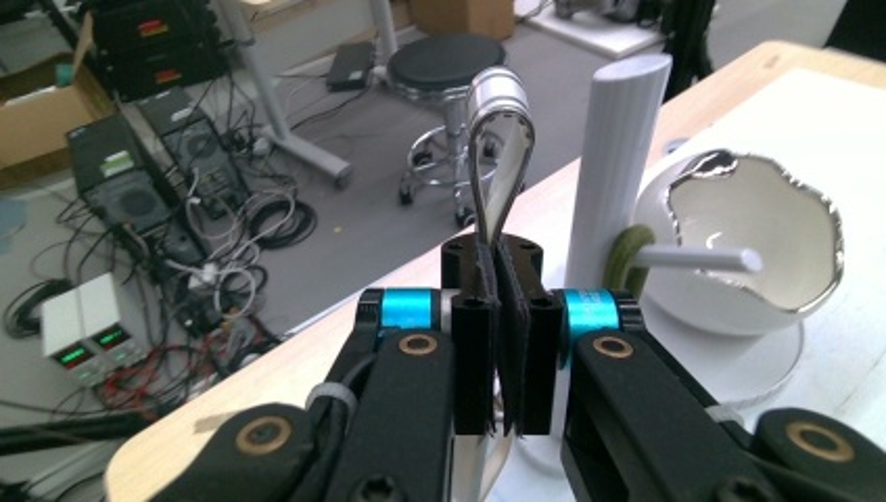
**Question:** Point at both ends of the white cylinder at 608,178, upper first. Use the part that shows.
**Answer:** 638,52 and 581,291

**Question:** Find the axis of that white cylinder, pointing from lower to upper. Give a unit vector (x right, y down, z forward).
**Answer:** [-0.05, -0.71, -0.70]

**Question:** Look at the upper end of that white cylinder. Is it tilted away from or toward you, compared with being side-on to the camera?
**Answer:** toward

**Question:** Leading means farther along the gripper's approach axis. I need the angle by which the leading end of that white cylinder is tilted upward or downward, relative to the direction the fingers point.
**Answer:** down by 63 degrees

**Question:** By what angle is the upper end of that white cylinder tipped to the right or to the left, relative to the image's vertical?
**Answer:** right by 14 degrees

